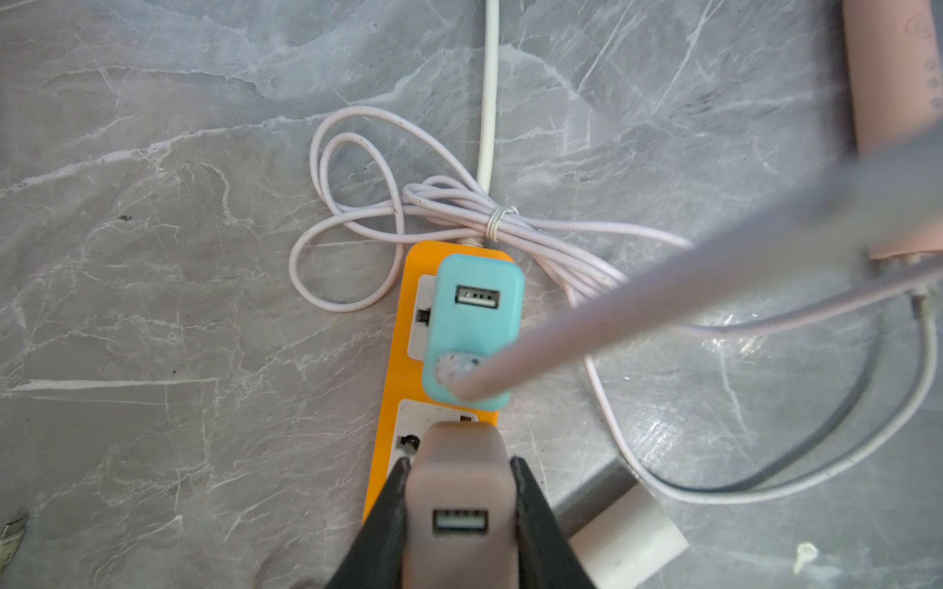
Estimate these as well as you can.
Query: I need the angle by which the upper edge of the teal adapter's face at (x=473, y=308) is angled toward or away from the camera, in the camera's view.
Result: 3° toward
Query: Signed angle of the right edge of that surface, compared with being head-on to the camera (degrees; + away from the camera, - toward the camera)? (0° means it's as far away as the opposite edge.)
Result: -6
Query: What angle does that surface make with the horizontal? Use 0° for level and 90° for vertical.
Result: 5°
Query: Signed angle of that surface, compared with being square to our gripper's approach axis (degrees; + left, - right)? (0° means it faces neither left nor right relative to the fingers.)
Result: 8
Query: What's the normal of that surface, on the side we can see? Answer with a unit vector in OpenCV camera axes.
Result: (-0.10, 0.01, -0.99)
